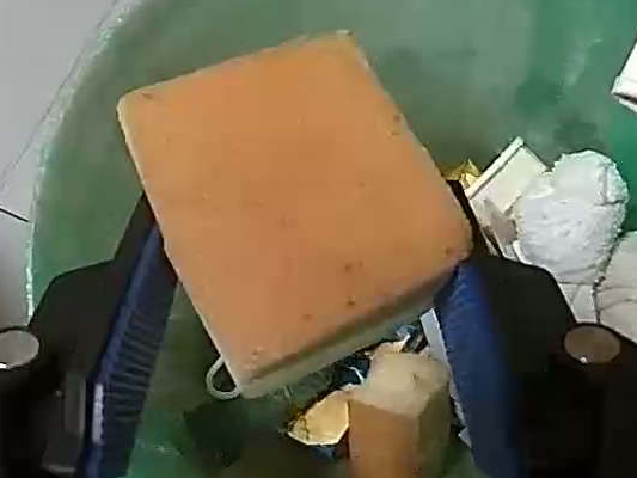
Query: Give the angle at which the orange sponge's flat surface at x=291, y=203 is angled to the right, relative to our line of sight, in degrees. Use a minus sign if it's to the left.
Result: 0
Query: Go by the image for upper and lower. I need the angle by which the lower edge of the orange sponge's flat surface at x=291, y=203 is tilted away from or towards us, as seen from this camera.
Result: towards us by 28 deg
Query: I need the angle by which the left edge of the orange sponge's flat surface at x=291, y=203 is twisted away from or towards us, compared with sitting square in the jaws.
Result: 0 deg
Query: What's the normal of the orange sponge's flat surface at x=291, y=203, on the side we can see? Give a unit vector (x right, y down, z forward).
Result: [0.03, -0.43, -0.90]
